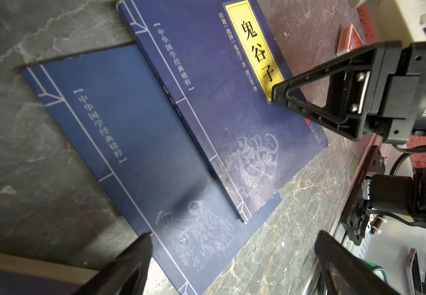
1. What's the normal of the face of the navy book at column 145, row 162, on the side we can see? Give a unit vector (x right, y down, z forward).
x=0.42, y=-0.04, z=-0.91
